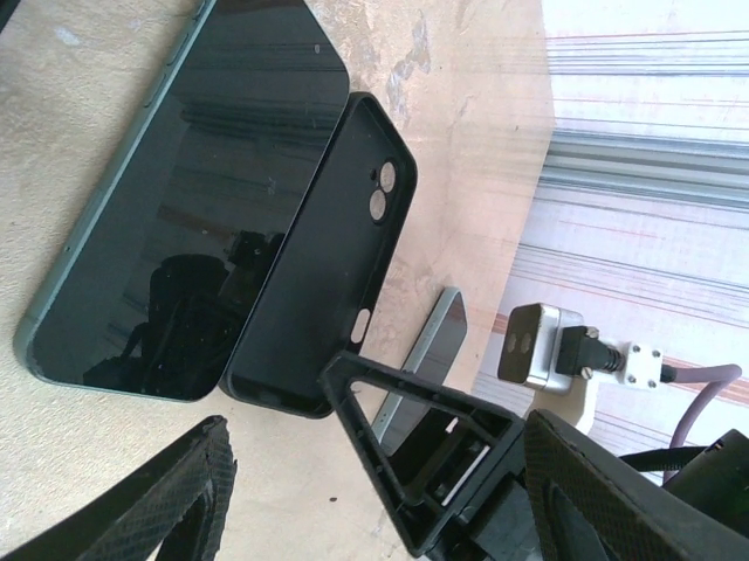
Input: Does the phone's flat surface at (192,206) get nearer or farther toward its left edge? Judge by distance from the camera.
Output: Nearer.
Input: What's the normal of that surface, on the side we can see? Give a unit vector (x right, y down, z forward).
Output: x=0.83, y=0.23, z=-0.51
